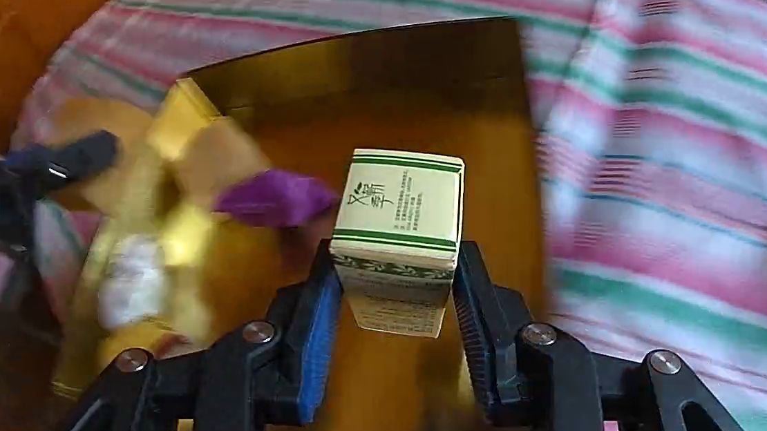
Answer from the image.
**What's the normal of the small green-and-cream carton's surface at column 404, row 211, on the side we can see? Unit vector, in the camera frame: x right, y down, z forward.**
x=-0.06, y=-0.45, z=-0.89

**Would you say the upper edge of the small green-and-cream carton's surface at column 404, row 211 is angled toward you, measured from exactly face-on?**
No.

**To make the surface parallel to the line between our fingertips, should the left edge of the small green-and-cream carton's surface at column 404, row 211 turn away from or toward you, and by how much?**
Turn it 2° toward me.

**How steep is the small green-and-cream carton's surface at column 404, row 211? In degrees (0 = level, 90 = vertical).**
14°.

